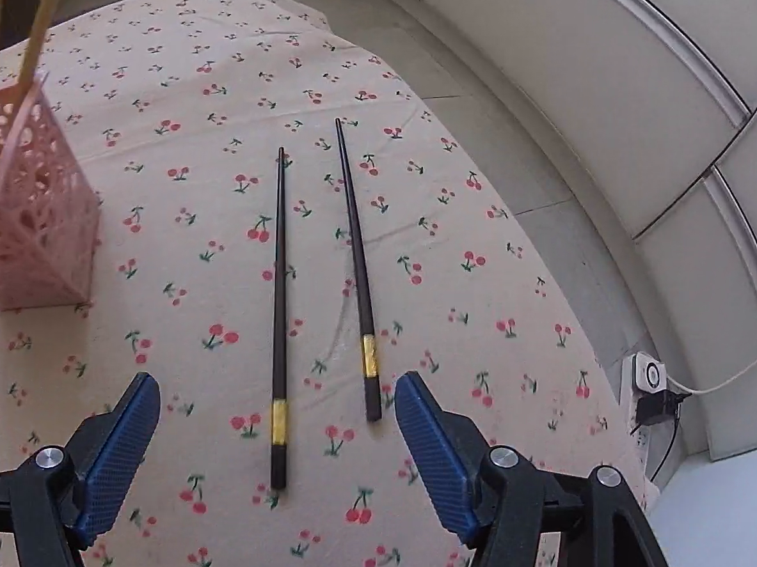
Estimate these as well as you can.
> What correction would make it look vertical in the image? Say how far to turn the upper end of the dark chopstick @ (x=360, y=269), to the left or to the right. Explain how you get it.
Ends: upper (x=337, y=118); lower (x=374, y=422)
Result: Turn it right by 7°
